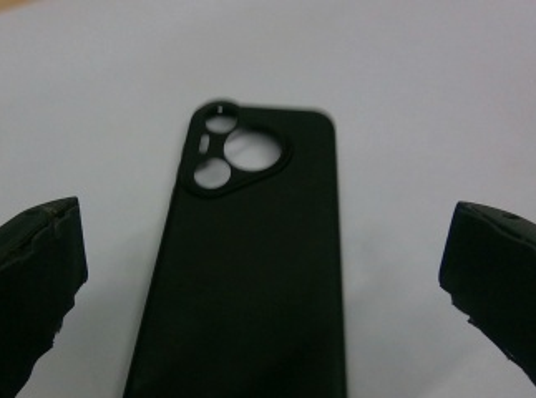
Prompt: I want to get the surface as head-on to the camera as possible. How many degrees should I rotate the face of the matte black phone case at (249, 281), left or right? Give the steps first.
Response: Normal (right, down, forward): (0.06, -0.53, -0.84)
Result: turn it left by 1 degree

